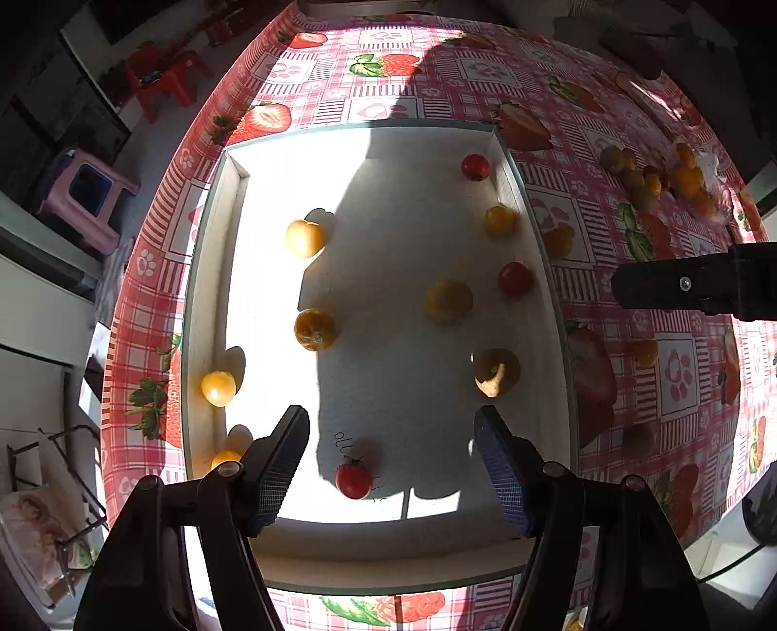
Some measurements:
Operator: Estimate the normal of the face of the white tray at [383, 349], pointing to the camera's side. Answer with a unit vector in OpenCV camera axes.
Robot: [-0.01, -0.28, -0.96]
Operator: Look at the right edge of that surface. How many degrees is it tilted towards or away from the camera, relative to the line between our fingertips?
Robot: towards by 1°
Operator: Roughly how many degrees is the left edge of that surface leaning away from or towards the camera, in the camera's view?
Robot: away by 2°
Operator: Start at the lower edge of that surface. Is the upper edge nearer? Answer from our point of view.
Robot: no
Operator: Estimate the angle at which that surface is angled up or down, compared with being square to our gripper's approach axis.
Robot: up by 29°
